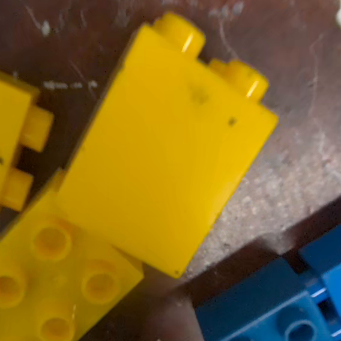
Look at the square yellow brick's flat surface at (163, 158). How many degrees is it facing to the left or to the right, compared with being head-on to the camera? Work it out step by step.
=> Normal (right, down, forward): (0.14, 0.26, -0.96)
Result: to the right by 7°
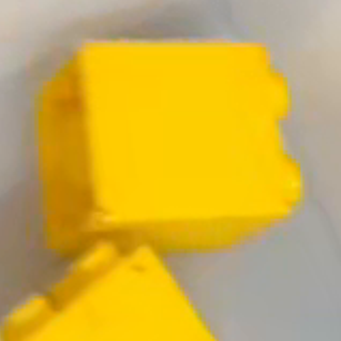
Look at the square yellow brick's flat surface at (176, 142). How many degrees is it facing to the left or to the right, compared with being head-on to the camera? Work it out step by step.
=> Normal (right, down, forward): (0.38, -0.24, -0.89)
Result: to the right by 23°
